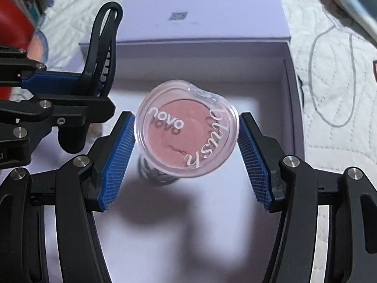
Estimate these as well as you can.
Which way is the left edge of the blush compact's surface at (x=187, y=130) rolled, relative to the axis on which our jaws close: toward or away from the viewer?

away

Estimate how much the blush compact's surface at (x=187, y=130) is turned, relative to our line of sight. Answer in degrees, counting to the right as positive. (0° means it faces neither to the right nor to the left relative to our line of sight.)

-10

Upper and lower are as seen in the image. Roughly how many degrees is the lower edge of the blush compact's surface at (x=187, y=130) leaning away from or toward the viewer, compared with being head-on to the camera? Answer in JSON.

{"direction": "toward", "degrees": 16}

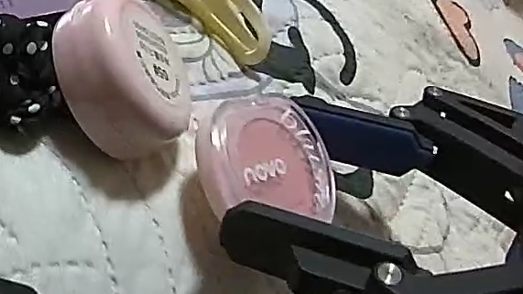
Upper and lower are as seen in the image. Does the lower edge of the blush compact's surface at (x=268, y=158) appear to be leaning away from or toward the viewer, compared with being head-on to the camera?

toward

